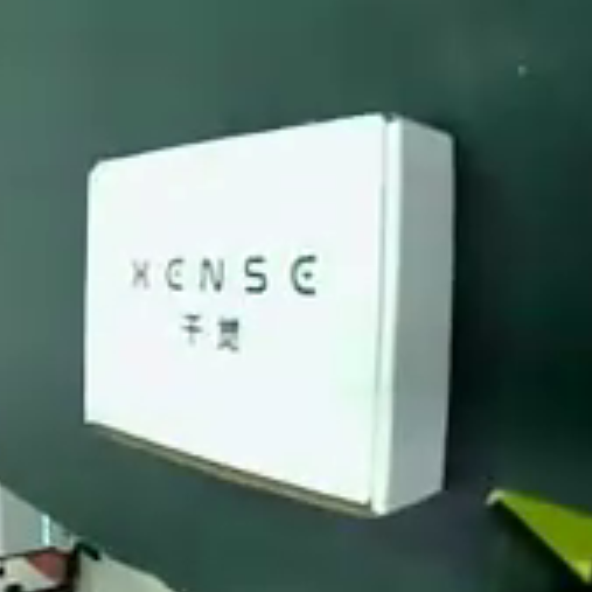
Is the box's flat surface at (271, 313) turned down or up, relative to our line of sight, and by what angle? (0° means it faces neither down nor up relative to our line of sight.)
down by 1 degree
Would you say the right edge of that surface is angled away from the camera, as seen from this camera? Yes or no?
no
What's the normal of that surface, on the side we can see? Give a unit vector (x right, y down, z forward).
[-0.68, 0.00, -0.73]
